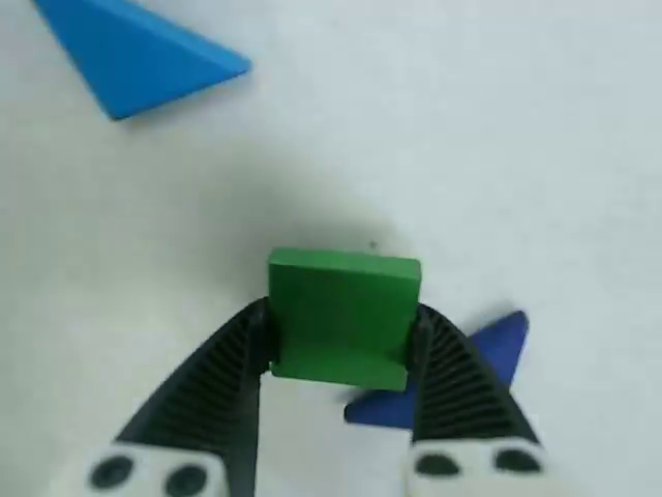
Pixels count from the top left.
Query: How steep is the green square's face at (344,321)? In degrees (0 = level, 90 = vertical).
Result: 4 degrees
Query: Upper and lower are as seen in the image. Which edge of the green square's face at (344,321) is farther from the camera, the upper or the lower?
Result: lower
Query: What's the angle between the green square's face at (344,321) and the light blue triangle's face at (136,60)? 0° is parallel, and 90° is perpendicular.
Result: 5 degrees
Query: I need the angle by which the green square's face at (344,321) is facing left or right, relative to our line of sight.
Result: 5 degrees left
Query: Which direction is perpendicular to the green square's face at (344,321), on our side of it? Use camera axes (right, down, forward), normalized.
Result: [-0.09, 0.45, -0.89]
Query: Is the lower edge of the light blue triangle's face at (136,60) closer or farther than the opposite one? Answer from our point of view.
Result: farther
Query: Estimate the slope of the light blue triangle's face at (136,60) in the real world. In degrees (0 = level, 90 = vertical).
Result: 4 degrees
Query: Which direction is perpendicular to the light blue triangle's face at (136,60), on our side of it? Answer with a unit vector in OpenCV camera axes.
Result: [-0.05, 0.52, -0.85]
